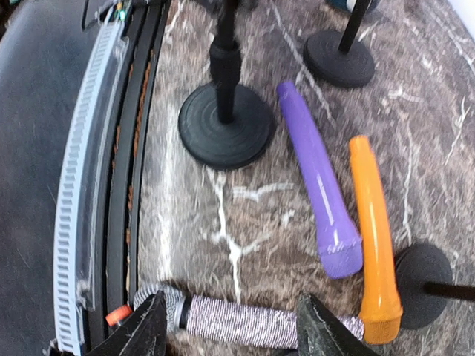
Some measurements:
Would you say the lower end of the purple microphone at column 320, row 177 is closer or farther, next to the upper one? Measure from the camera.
closer
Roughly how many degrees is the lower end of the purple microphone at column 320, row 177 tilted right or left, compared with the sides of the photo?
right by 19°
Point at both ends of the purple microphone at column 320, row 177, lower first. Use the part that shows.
column 349, row 275 and column 282, row 82
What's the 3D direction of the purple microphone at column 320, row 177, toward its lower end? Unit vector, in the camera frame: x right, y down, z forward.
[0.22, 0.91, -0.36]
